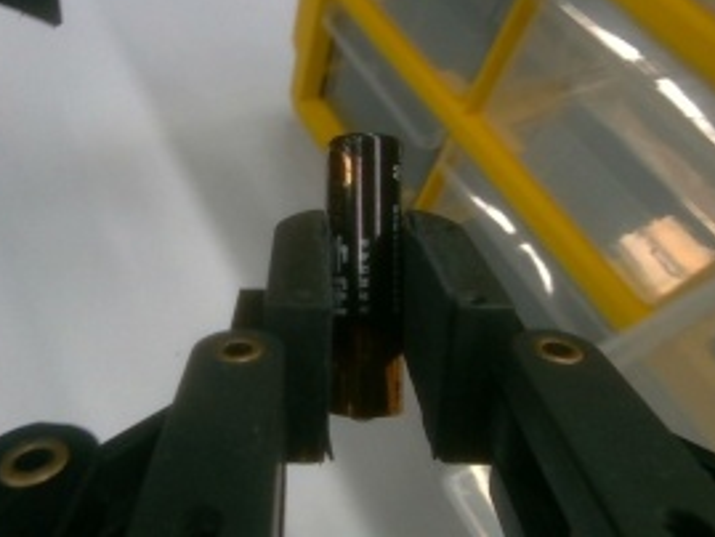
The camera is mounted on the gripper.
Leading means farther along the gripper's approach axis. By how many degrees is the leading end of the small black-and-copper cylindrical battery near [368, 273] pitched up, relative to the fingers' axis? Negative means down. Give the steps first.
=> Ends: upper [366, 133]; lower [369, 418]
Axis, lower to upper (right, down, forward): x=0.00, y=-1.00, z=-0.03
Fingers: x=-0.08, y=-0.39, z=0.92
Result: 69
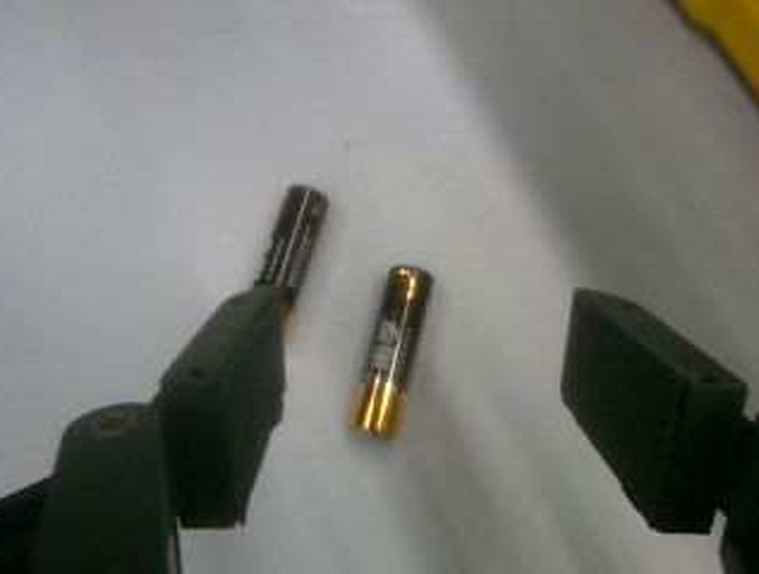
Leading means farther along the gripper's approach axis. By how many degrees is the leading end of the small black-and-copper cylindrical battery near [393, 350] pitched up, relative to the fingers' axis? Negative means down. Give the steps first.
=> Ends: upper [412, 267]; lower [373, 436]
Axis, lower to upper (right, down, forward): x=0.23, y=-0.94, z=0.23
Fingers: x=-0.01, y=-0.31, z=0.95
Result: 58
